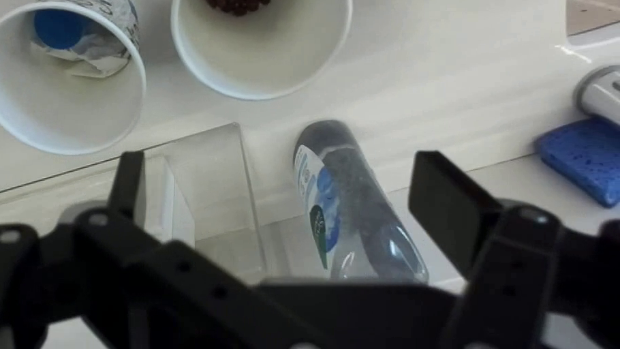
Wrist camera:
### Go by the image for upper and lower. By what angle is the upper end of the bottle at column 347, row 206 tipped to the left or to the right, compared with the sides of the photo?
Left by 24°.

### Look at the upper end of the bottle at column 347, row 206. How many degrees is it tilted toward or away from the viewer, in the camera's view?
Away by 46°.

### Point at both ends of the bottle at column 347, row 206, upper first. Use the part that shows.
column 311, row 124 and column 387, row 297

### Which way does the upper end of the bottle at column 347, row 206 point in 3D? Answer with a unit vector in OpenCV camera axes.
x=-0.22, y=-0.62, z=0.75

